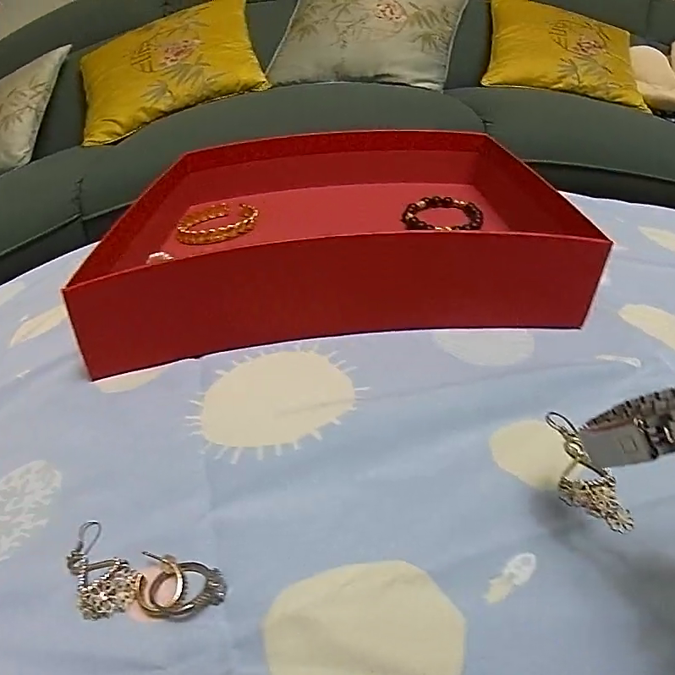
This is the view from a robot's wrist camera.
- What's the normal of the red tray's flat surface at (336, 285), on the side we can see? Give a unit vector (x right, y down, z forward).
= (0.05, 0.56, -0.82)
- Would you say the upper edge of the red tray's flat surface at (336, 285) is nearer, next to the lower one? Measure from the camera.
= yes
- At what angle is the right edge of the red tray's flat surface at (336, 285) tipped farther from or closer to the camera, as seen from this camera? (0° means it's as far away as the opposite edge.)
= farther by 3°
